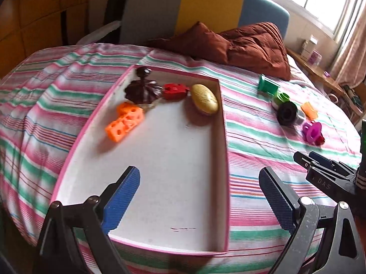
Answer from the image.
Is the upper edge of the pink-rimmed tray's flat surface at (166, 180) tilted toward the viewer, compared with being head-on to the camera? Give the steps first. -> Normal (right, down, forward): x=0.13, y=-0.60, z=-0.79
Result: No
